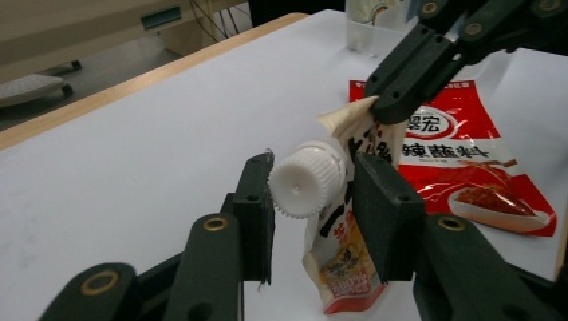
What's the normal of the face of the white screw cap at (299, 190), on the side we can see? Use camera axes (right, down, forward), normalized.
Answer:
x=-0.17, y=0.29, z=-0.94
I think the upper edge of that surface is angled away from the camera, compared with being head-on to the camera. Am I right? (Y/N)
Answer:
N
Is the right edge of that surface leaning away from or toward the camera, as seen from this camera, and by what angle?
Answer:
Toward by 8°.
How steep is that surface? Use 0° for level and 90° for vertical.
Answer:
64°.
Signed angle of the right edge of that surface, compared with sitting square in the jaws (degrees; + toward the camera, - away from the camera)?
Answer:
10
